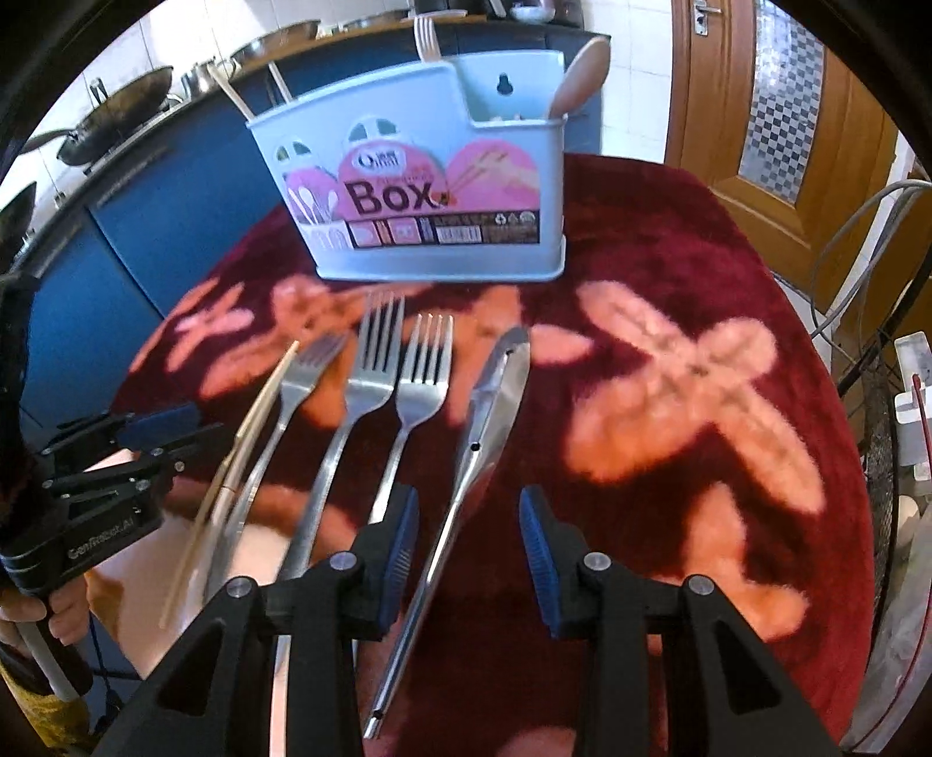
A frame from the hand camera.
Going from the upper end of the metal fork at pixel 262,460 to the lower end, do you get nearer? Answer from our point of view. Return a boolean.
True
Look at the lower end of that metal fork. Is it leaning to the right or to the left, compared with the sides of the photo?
Left.
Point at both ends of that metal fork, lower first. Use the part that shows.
210,600 and 333,327
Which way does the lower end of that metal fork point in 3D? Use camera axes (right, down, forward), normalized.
(-0.27, 0.80, -0.53)
